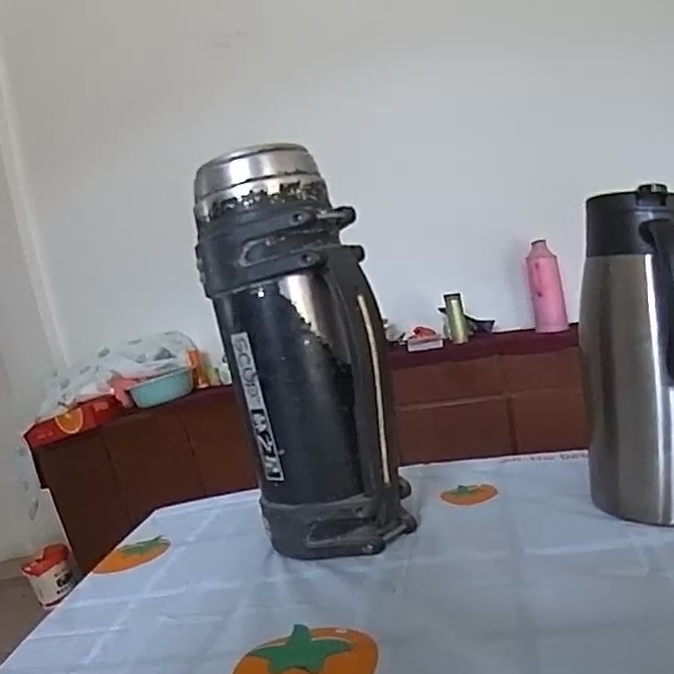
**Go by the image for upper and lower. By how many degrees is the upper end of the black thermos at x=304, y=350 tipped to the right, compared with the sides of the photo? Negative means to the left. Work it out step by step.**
Ends: upper x=255, y=145; lower x=353, y=559
Result: -13

